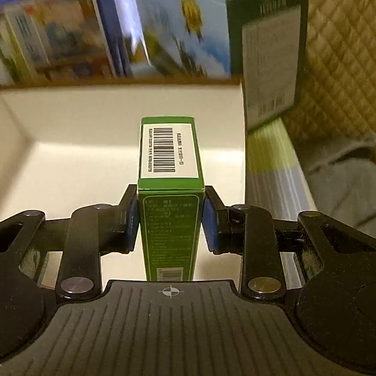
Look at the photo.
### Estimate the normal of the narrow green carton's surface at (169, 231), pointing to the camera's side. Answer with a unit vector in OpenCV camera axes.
[0.05, 0.72, -0.69]

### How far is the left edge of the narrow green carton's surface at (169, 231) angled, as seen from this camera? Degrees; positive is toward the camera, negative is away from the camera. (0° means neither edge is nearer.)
1

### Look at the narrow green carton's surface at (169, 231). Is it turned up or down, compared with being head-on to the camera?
down

